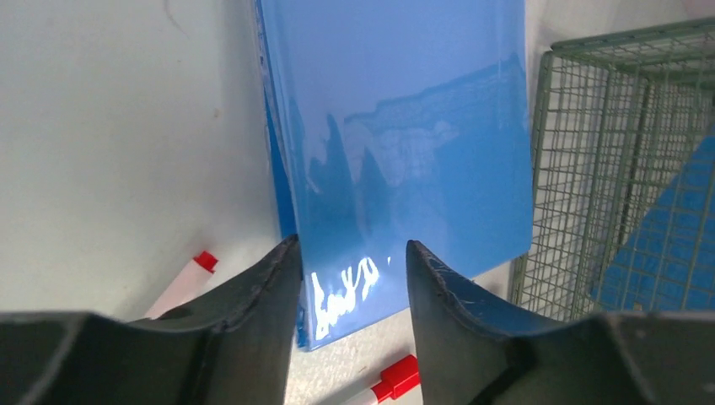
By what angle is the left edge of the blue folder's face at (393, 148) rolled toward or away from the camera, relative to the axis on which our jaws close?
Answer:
toward by 32°
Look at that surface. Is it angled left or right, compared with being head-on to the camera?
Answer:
right
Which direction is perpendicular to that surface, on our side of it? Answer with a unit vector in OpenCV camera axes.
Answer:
x=0.53, y=0.12, z=-0.84
